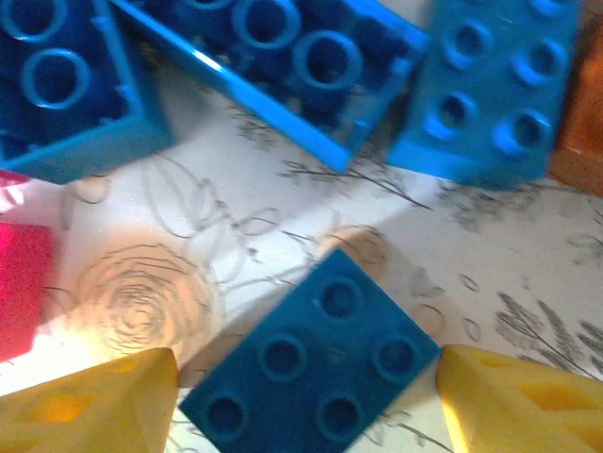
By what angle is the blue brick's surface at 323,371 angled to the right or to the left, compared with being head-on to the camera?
To the right by 6°
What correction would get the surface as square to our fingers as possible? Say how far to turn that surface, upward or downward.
Turn it downward by 36°
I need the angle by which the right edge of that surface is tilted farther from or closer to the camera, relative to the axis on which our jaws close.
Farther from the camera by 3°
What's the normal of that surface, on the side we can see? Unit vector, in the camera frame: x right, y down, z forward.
x=0.04, y=-0.19, z=-0.98
